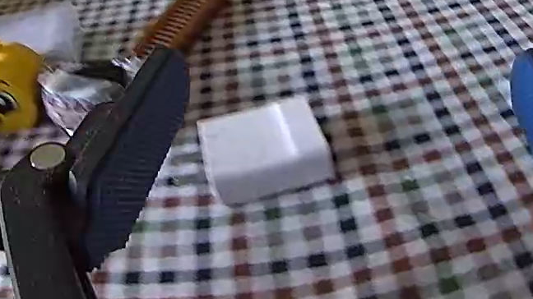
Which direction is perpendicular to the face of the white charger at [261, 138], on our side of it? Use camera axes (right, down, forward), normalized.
x=-0.18, y=-0.64, z=-0.75

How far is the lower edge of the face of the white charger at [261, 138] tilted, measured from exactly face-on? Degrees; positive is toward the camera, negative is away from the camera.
42

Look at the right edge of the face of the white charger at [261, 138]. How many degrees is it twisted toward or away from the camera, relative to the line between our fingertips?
5 degrees toward

